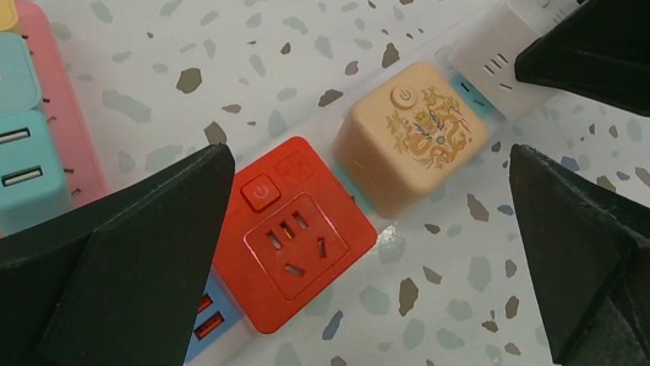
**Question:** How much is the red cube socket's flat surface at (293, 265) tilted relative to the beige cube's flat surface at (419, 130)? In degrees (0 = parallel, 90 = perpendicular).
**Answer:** 1 degree

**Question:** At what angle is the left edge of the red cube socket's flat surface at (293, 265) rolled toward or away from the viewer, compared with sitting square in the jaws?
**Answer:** toward by 16 degrees

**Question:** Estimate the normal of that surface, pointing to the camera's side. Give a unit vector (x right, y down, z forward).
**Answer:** (0.16, -0.27, -0.95)

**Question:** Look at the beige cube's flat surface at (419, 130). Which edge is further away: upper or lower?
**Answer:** upper

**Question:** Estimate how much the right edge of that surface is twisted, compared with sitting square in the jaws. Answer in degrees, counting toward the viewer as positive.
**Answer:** -15

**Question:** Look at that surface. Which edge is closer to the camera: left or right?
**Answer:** left

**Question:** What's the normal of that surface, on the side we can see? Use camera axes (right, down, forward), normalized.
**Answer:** (0.14, -0.27, -0.95)

